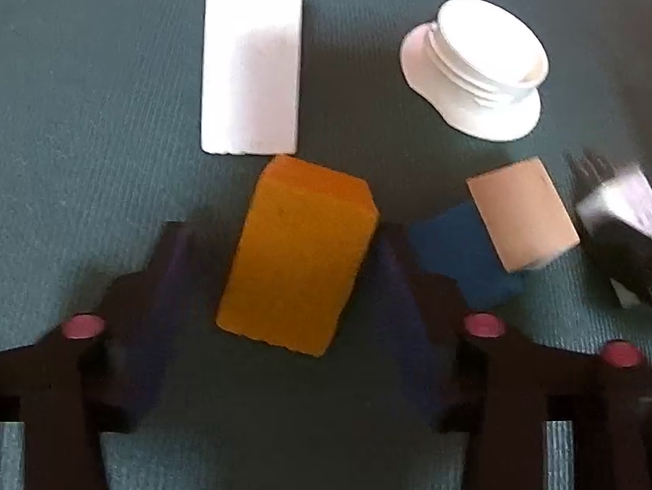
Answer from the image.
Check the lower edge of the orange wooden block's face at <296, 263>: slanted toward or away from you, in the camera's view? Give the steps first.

Normal (right, down, forward): x=-0.07, y=0.34, z=-0.94
Result: away

